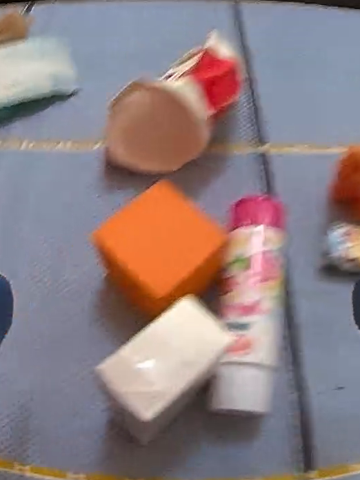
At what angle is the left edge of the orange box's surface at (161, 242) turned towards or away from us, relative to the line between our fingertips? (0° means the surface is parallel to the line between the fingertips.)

0 degrees.

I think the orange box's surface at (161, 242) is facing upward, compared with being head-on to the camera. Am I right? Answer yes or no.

Yes.

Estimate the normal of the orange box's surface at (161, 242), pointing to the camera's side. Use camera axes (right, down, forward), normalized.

x=0.00, y=-0.47, z=-0.88

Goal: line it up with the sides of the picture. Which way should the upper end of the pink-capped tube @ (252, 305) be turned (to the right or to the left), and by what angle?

Turn it 3 degrees left.

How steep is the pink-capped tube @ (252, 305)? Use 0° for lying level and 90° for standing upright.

1 degree.

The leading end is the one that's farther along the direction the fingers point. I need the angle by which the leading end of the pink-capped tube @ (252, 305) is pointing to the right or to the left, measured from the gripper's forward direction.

9 degrees right.

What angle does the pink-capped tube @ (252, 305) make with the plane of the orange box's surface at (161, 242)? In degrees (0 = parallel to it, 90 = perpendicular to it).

0 degrees.

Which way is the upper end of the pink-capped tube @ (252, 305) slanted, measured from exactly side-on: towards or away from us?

Away.

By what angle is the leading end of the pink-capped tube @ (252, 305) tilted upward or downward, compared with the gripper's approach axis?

35 degrees up.

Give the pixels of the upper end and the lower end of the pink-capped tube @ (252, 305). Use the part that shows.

(257, 194) and (244, 414)

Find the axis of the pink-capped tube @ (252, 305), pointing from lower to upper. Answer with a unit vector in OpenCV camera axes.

x=0.13, y=-0.87, z=0.47

